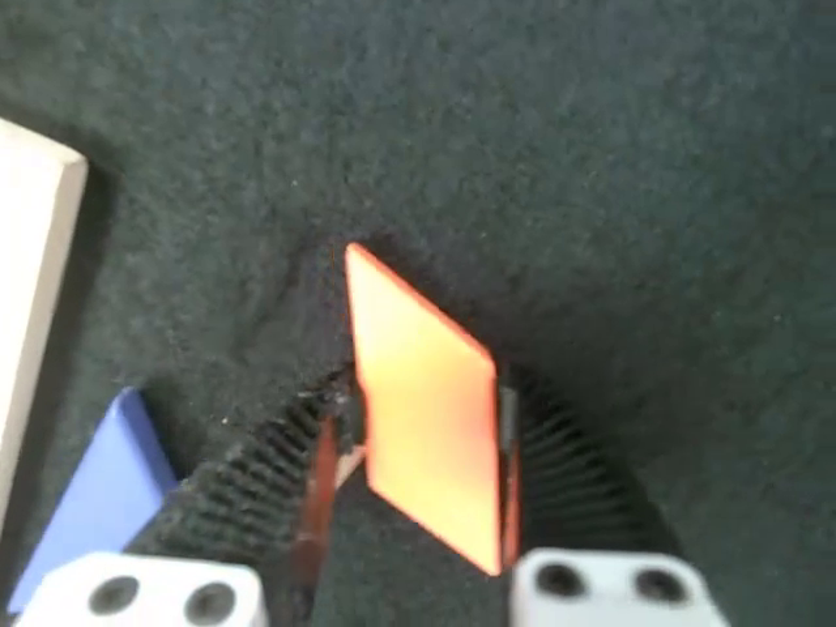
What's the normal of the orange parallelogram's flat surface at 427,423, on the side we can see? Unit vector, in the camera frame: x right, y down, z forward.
[-0.22, 0.39, -0.89]
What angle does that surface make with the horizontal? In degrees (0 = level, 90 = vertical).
13°.
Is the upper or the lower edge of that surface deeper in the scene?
The lower edge.
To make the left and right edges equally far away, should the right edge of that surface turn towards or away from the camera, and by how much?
Turn it 14° away from the camera.
